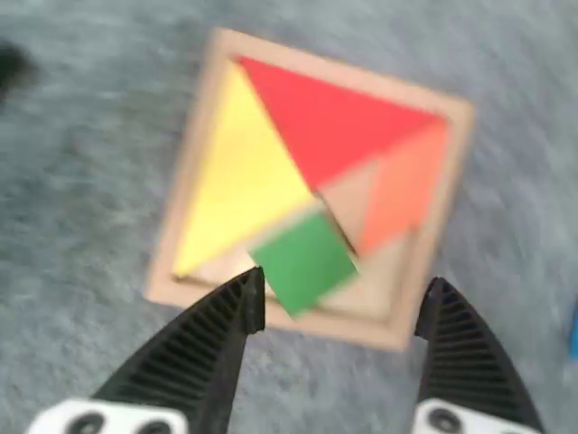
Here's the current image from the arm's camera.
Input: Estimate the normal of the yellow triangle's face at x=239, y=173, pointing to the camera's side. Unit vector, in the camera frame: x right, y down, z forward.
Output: x=0.08, y=0.15, z=-0.99
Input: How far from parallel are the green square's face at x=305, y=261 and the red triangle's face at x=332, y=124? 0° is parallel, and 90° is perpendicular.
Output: 2 deg
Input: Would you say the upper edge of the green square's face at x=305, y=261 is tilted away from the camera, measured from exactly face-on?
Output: no
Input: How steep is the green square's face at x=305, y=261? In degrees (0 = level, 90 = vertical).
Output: 1 deg
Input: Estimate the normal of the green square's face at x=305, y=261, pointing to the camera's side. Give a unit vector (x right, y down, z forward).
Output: x=0.07, y=0.13, z=-0.99
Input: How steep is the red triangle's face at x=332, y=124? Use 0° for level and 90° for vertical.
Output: 1 deg
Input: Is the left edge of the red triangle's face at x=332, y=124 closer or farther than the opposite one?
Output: closer
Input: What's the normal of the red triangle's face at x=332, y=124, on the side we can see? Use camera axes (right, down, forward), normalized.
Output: x=0.08, y=0.09, z=-0.99
